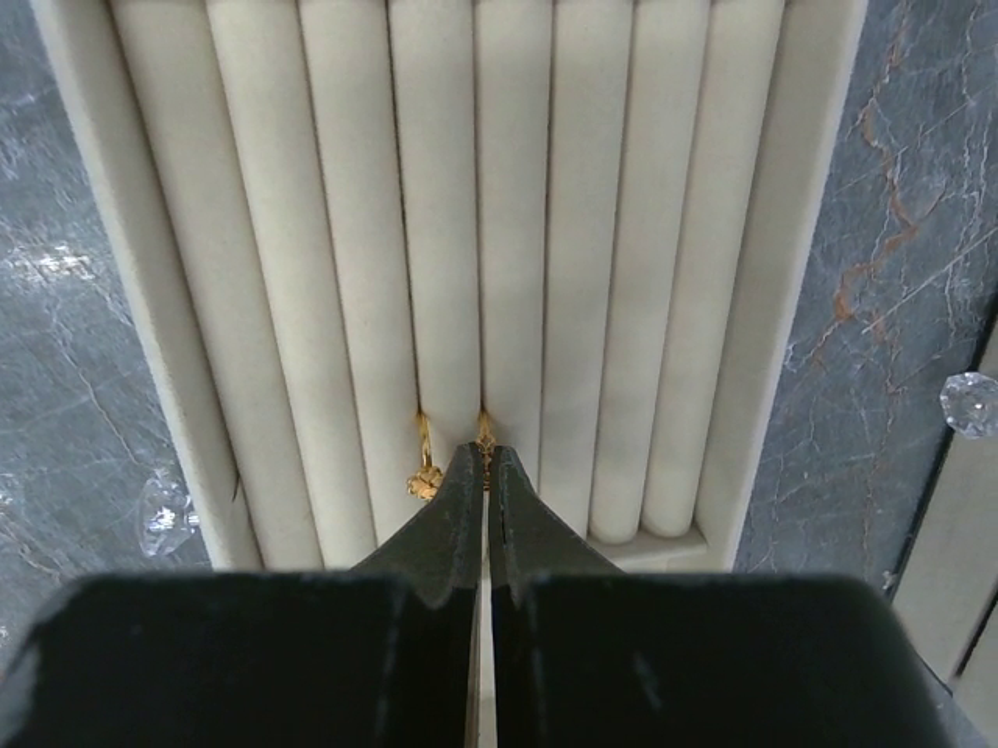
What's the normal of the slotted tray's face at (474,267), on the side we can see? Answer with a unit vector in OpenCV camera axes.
[0.17, 0.48, -0.86]

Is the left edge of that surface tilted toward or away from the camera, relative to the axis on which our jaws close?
Toward the camera.

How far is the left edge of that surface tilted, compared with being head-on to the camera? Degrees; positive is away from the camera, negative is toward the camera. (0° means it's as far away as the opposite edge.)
-8

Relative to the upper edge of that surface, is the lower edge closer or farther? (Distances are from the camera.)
Farther.

